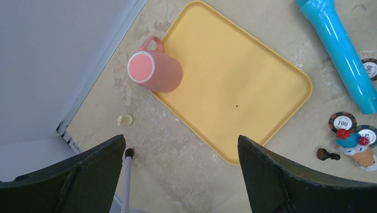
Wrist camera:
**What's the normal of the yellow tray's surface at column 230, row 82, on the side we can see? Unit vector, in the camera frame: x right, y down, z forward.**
x=-0.34, y=0.02, z=-0.94

